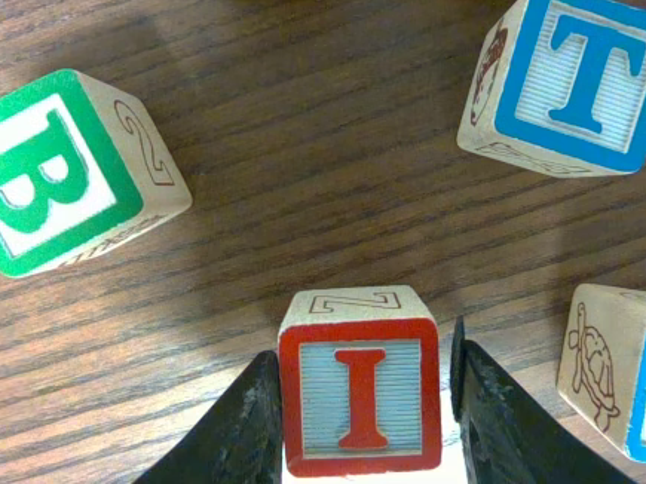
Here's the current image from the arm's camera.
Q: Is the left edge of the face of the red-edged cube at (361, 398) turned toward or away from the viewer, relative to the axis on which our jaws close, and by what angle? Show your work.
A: Normal (right, down, forward): (-0.07, 0.09, -0.99)
Line between the fingertips: (1.00, 0.01, -0.08)
Result: toward by 1 deg
